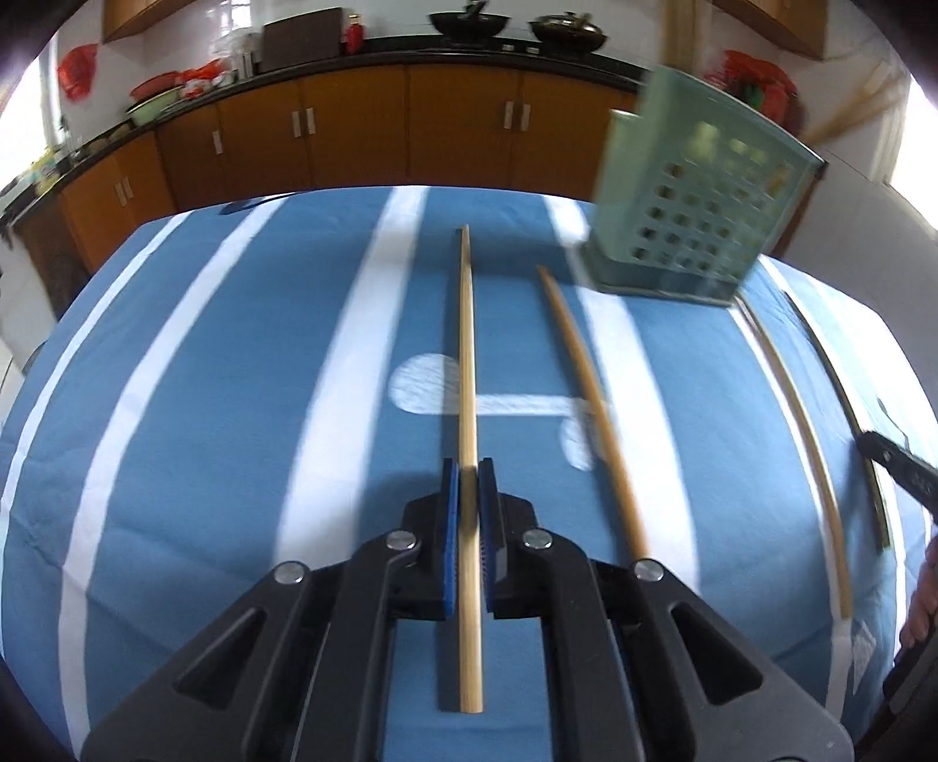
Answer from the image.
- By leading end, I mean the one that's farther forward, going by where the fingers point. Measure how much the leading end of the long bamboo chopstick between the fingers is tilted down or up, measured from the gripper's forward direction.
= up by 37°
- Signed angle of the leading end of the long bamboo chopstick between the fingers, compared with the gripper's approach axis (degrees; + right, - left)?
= -1
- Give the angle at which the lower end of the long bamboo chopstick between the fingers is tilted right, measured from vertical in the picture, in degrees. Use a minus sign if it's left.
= 1
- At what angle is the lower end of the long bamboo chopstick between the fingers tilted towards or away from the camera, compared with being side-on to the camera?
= towards by 40°
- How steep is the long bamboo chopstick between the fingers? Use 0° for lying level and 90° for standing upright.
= 1°
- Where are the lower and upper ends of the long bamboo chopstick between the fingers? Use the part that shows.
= (x=472, y=713) and (x=465, y=226)
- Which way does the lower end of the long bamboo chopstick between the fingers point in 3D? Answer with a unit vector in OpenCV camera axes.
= x=0.01, y=0.78, z=-0.62
